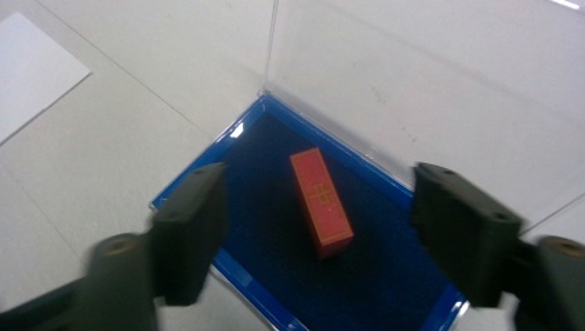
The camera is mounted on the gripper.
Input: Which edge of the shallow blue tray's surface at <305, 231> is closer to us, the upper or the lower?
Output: Lower.
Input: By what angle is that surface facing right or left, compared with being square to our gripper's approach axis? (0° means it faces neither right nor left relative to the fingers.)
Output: 5° left.
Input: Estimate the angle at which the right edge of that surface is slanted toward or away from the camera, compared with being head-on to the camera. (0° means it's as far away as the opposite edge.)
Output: 1° toward.
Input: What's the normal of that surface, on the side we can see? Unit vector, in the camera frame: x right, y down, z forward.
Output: (-0.06, -0.41, -0.91)
